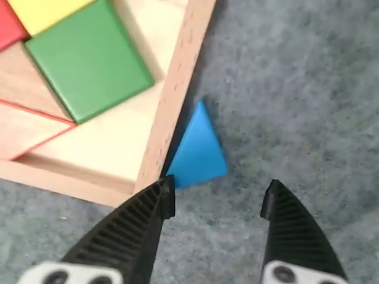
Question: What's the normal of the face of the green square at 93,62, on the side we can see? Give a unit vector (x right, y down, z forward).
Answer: x=0.01, y=0.29, z=-0.96

